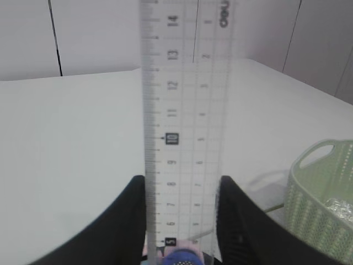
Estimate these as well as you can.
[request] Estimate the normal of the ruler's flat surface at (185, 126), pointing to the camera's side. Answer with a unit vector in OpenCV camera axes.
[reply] [0.06, 0.41, -0.91]
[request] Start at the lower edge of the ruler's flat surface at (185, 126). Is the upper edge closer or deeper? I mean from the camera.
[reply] Closer
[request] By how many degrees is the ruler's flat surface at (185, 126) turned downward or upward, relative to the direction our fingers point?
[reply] 1 deg downward
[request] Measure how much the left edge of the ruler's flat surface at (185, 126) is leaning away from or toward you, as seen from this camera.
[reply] 6 deg toward me
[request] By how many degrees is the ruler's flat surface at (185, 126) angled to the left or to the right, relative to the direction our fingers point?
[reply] 4 deg to the right
